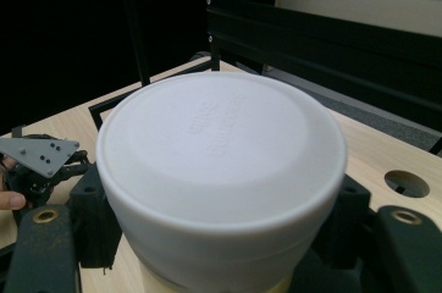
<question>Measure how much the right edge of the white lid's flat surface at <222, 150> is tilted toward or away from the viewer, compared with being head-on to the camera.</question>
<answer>Away by 6 degrees</answer>
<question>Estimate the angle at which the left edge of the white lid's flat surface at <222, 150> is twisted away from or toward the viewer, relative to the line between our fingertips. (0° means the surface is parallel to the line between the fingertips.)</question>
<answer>Away by 2 degrees</answer>
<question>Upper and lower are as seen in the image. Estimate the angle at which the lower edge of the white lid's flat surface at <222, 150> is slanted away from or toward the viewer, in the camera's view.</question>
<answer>Toward by 45 degrees</answer>
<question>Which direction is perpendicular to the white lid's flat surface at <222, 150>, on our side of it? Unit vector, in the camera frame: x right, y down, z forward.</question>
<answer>(0.07, -0.72, -0.69)</answer>
